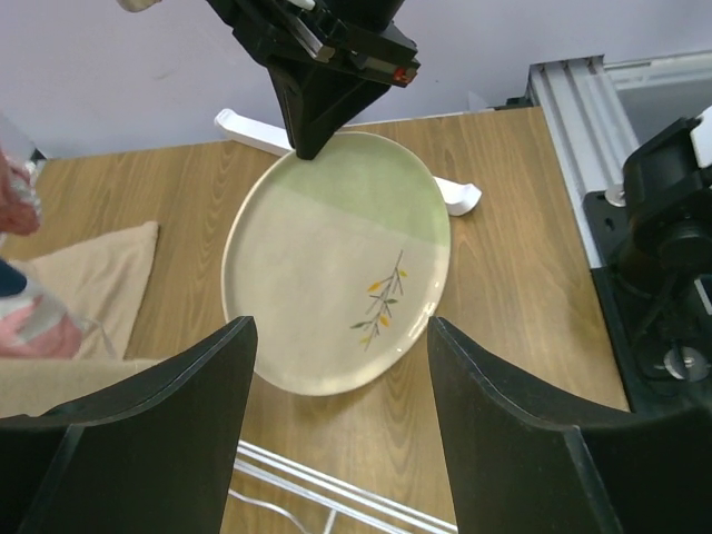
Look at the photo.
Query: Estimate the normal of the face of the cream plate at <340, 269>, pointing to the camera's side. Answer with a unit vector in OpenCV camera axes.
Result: [0.53, 0.26, -0.81]
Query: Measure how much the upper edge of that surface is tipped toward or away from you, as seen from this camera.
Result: Toward by 18 degrees
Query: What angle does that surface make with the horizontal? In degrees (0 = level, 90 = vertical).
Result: 63 degrees
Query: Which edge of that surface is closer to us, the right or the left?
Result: Left
